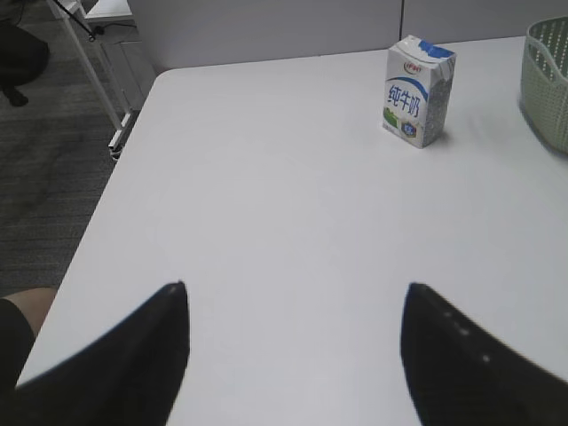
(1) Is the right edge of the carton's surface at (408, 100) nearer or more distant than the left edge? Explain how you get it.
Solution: Normal (right, down, forward): (-0.79, 0.53, -0.32)
Result: Nearer
